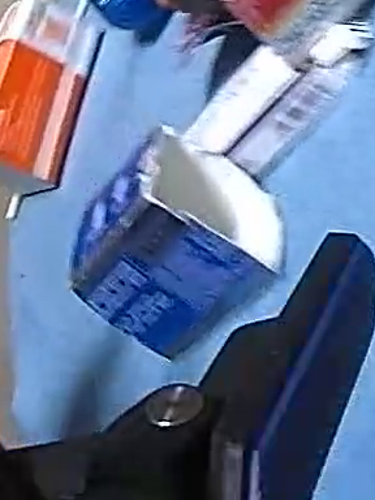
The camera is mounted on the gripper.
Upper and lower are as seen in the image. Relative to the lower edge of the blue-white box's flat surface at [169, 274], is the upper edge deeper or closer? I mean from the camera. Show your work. Normal (right, down, forward): [-0.20, 0.68, -0.70]
Result: closer
